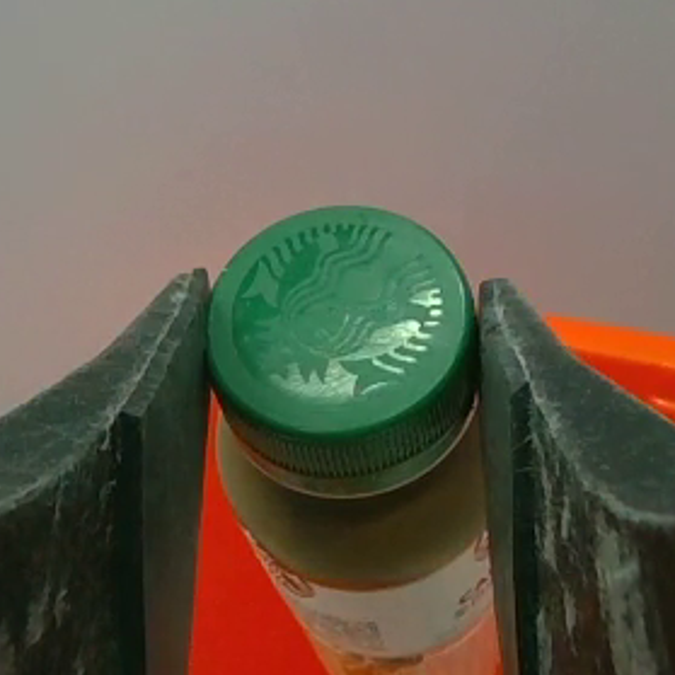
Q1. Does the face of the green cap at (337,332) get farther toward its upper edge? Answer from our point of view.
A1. Yes.

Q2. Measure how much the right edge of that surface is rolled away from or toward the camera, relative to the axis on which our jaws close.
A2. Toward the camera by 2°.

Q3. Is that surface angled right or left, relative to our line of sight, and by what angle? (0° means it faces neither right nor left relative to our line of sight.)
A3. Left by 7°.

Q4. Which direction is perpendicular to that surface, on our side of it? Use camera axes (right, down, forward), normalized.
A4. [-0.11, -0.52, -0.85]

